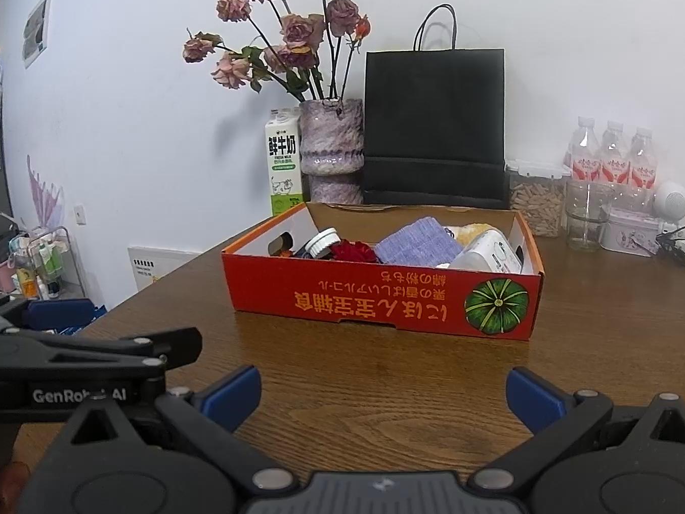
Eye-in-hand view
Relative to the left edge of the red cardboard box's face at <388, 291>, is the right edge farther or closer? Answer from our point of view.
Closer.

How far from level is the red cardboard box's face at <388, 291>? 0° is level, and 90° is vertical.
87 deg.

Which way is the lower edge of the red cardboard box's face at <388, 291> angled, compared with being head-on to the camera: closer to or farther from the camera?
Farther.

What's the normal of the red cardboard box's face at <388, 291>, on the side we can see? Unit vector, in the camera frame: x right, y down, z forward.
(-0.32, 0.41, -0.85)

